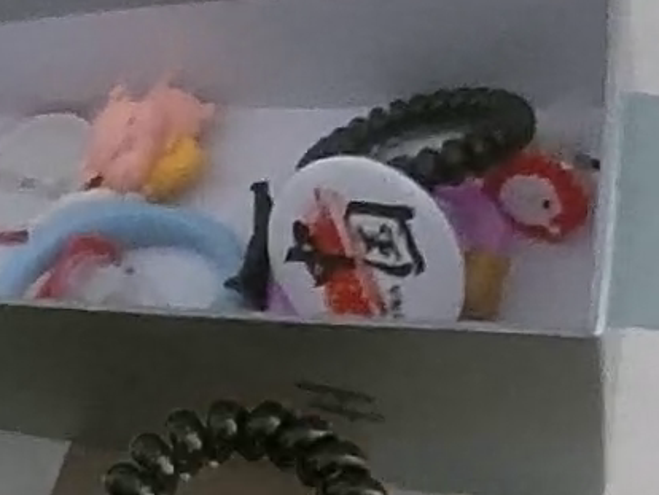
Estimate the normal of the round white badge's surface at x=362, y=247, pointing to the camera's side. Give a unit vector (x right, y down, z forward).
x=-0.50, y=0.39, z=-0.77
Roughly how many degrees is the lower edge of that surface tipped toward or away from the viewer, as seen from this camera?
26 degrees away from the viewer
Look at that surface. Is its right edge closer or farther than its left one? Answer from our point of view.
closer
